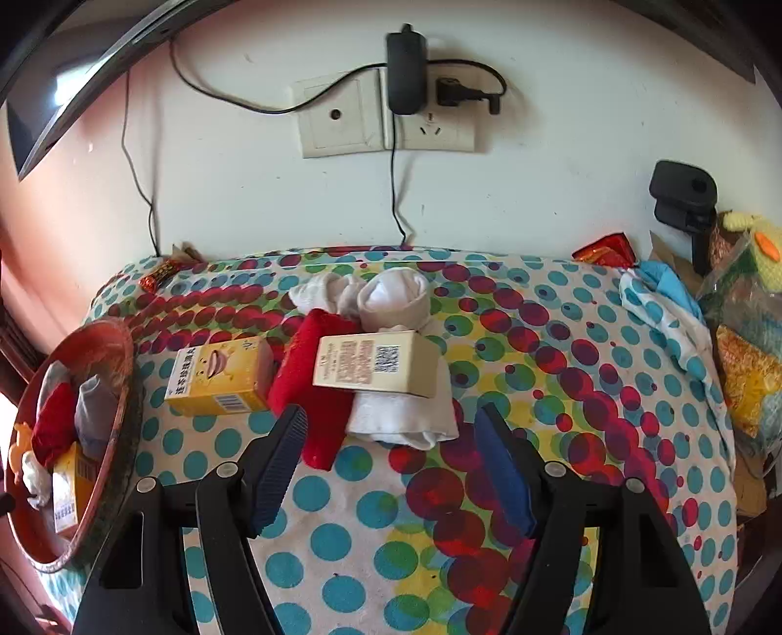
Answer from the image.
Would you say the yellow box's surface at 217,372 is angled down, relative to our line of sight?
No
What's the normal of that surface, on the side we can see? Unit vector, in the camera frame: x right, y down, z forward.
[-0.05, -0.68, -0.73]
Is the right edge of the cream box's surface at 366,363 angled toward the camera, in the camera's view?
Yes
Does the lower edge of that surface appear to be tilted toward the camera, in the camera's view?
Yes
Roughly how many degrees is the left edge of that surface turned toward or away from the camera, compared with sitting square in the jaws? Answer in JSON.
{"direction": "away", "degrees": 33}
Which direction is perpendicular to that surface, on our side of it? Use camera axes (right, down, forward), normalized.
[-0.54, -0.32, -0.78]
